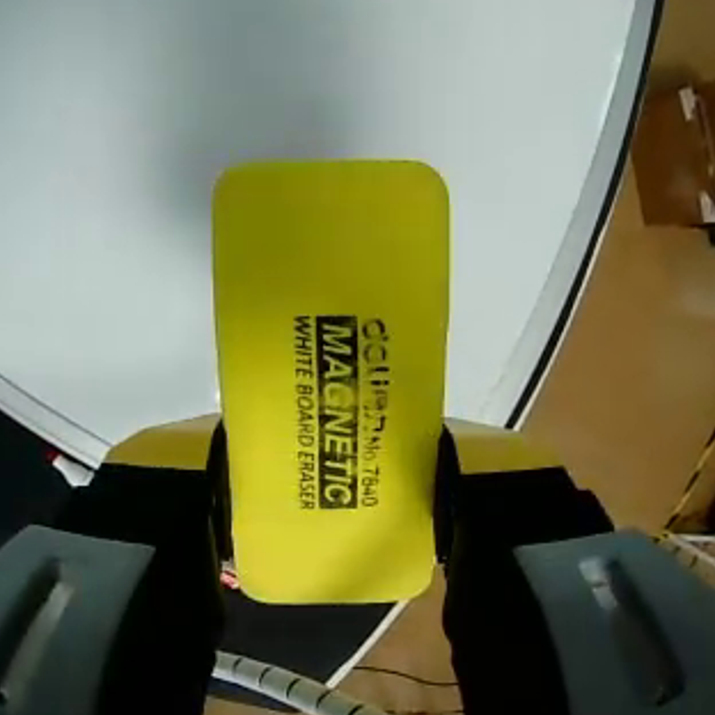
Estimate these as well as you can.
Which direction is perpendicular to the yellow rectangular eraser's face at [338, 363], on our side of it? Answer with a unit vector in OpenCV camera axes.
[0.08, 0.23, -0.97]
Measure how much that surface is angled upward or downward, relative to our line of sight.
14° downward
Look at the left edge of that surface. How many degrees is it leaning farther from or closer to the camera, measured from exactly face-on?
2° closer to the camera
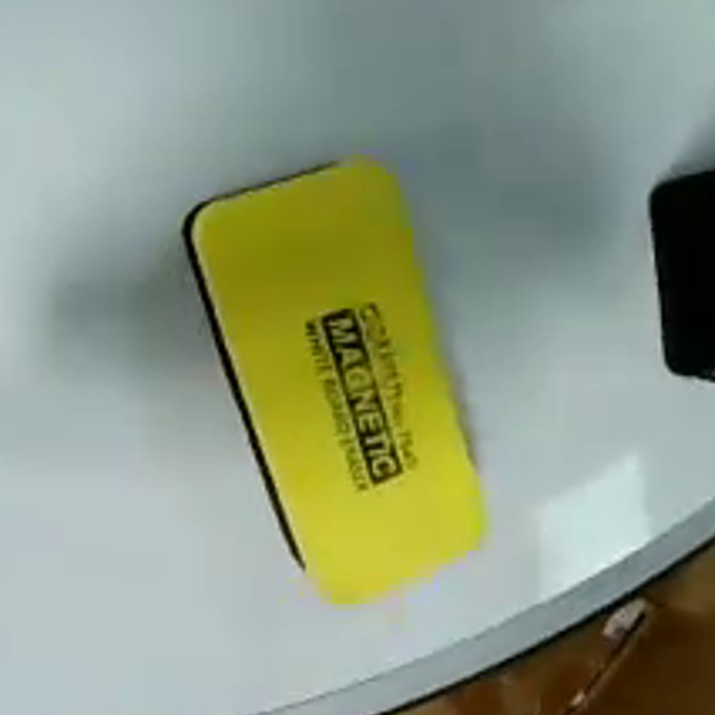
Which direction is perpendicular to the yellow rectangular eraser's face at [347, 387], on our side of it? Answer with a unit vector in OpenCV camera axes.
[0.33, 0.17, -0.93]
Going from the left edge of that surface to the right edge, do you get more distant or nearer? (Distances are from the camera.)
more distant
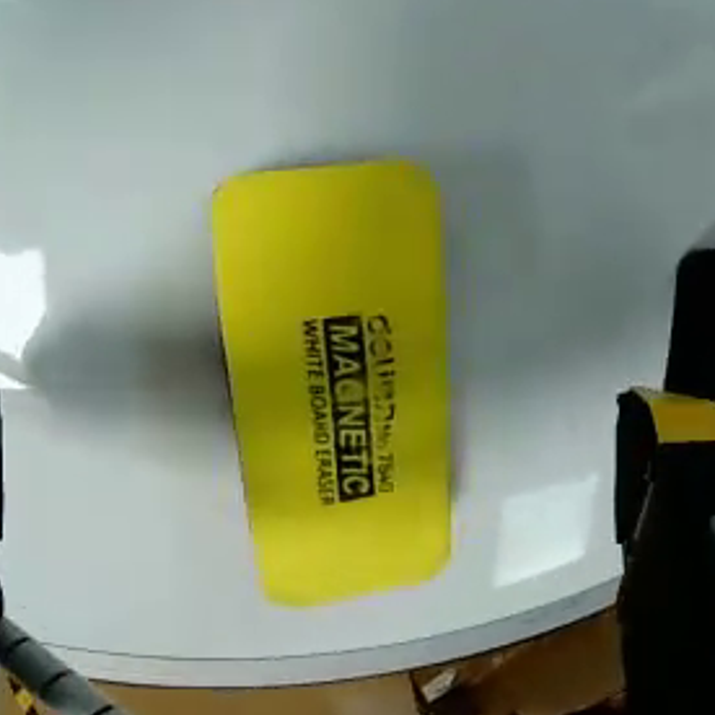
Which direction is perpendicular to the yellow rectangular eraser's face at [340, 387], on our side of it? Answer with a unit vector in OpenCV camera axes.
[0.22, 0.25, -0.94]
